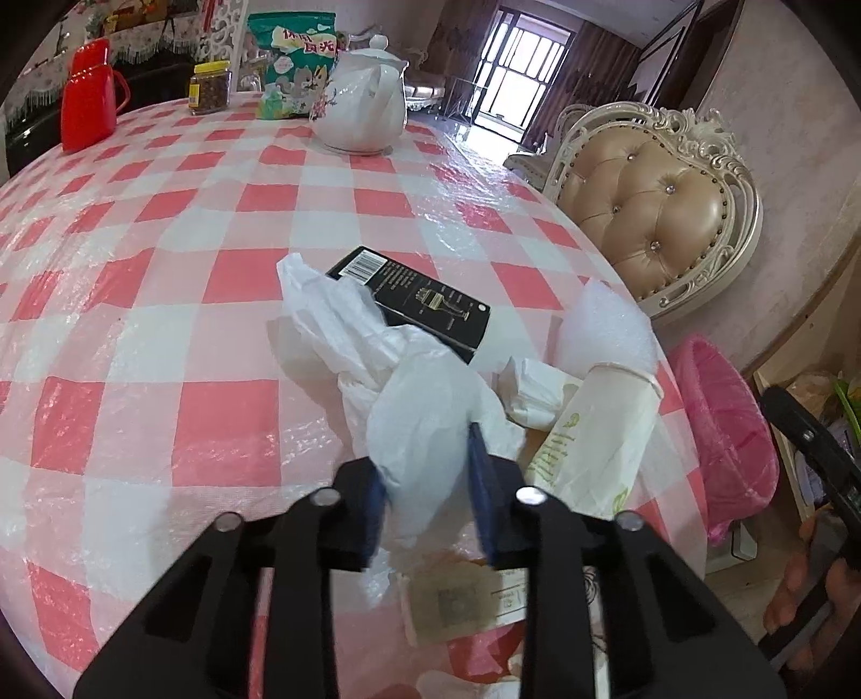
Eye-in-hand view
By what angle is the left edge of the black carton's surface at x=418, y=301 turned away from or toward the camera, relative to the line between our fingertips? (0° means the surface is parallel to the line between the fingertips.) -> 16° toward
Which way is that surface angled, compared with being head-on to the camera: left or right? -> right
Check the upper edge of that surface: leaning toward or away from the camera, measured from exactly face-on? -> away
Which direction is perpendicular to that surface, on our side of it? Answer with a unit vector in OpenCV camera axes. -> x=0.29, y=-0.59, z=-0.75
